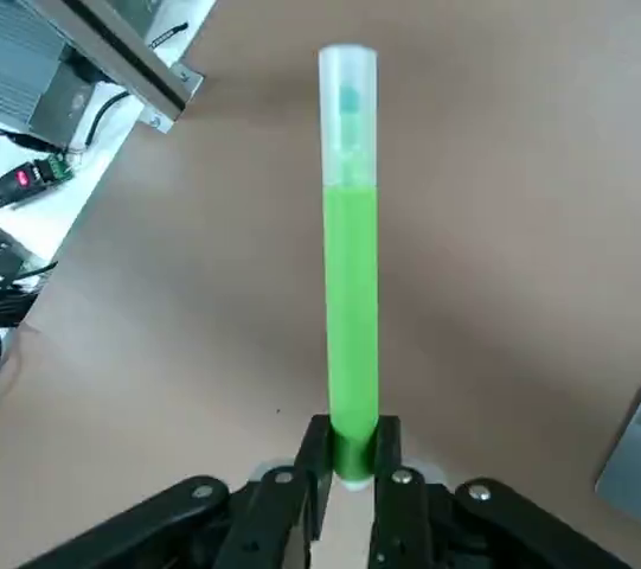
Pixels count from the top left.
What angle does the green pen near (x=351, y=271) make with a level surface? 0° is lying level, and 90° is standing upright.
16 degrees
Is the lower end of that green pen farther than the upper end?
yes
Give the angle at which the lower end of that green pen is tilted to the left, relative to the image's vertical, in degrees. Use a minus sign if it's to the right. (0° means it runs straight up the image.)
-1
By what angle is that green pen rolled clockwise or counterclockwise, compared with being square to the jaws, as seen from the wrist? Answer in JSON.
{"direction": "none", "degrees": 0}
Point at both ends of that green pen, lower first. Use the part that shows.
(x=355, y=487) and (x=348, y=45)
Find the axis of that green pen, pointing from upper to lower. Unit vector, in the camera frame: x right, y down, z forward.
x=0.03, y=0.98, z=0.20
